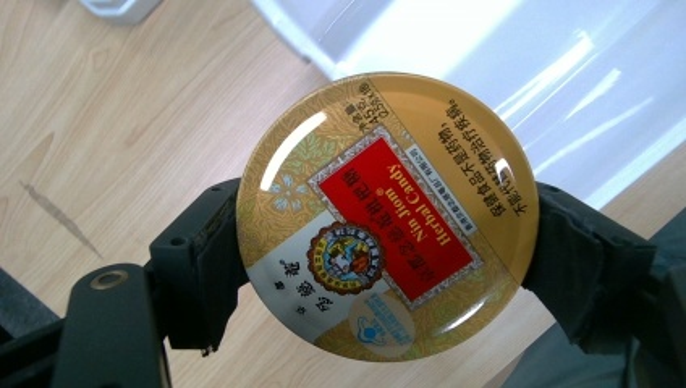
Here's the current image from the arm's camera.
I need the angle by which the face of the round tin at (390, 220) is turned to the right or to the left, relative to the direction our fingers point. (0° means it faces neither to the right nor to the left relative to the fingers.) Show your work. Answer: Normal (right, down, forward): [-0.02, 0.21, -0.98]
Fingers: [0.00, -0.30, 0.95]
Result: 1° to the left.
